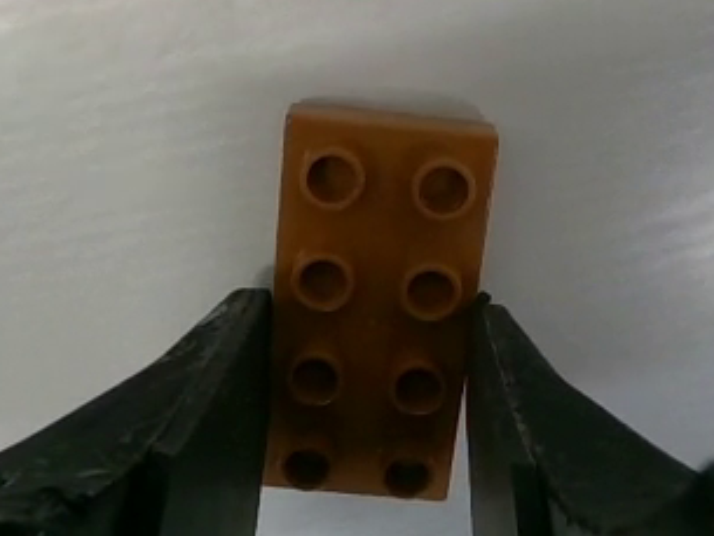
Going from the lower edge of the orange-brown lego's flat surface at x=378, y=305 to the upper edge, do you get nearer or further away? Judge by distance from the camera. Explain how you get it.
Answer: Normal (right, down, forward): x=-0.04, y=0.31, z=-0.95
Result: nearer
